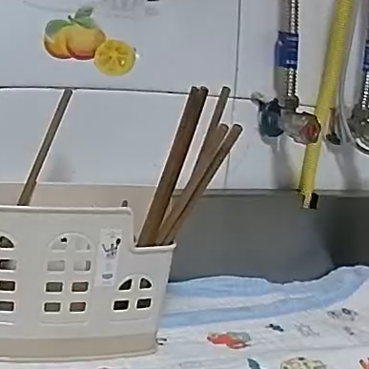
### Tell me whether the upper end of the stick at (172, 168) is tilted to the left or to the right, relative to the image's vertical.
Right

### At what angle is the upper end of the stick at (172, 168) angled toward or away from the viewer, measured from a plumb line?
Toward by 9°

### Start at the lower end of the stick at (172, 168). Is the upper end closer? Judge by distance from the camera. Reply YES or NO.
YES

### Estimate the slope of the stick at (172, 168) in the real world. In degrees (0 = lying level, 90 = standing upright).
74°

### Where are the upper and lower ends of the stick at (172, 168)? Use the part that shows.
(200, 88) and (142, 247)

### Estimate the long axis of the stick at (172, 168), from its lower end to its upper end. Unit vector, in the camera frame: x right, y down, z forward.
x=0.35, y=-0.86, z=-0.37

